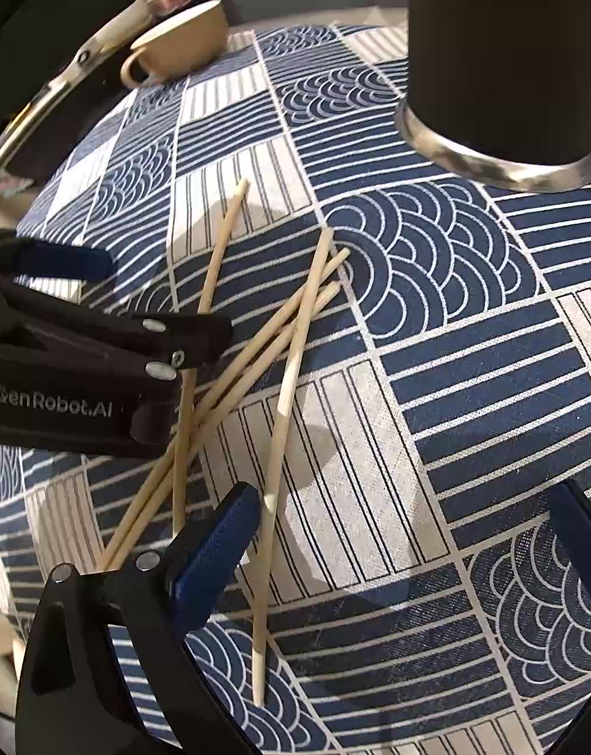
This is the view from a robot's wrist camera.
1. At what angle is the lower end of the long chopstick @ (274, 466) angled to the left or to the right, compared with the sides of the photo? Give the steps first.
Ends: lower (258, 706); upper (328, 227)
Result: 8 degrees left.
